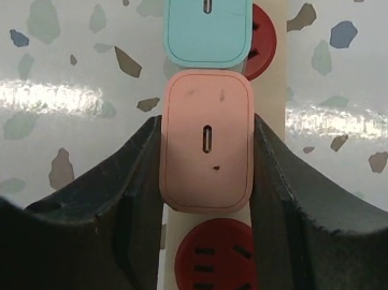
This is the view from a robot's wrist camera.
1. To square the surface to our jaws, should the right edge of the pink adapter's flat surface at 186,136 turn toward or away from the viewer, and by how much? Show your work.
Normal (right, down, forward): [-0.08, -0.01, -1.00]
Line between the fingertips: [1.00, 0.00, -0.04]
Result: Turn it 2 degrees away from the viewer.
